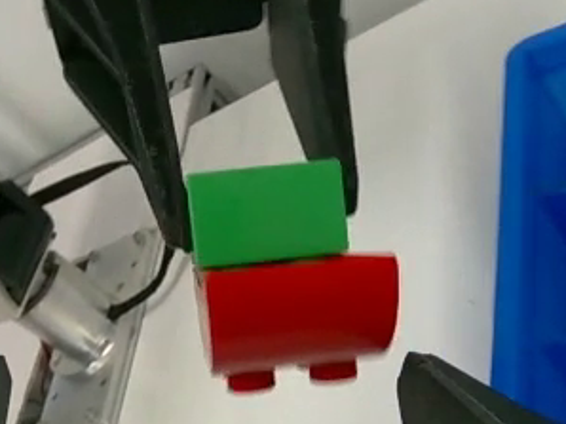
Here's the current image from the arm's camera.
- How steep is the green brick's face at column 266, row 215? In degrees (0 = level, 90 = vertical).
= 58°.
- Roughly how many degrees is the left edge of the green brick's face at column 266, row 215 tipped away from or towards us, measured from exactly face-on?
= 8° towards.
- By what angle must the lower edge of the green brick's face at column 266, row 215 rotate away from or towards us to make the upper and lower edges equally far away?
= Turn it 4° away from us.
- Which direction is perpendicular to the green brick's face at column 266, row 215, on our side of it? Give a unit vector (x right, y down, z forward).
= (0.16, -0.08, -0.98)
